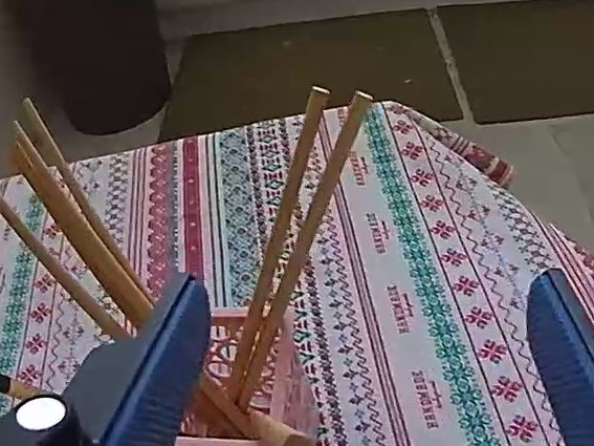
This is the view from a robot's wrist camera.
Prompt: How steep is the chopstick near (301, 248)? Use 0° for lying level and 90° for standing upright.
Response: 53°

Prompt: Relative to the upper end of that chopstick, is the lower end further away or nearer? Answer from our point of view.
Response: Further away

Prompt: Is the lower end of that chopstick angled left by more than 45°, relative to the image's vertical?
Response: No

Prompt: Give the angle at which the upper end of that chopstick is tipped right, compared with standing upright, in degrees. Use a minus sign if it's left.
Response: 34

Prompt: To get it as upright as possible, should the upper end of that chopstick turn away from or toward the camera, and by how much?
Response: Turn it toward the camera by 18°

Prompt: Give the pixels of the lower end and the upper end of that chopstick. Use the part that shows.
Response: (239, 402) and (365, 93)

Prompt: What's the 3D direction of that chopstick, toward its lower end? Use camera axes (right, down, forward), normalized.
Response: x=-0.35, y=0.86, z=0.36

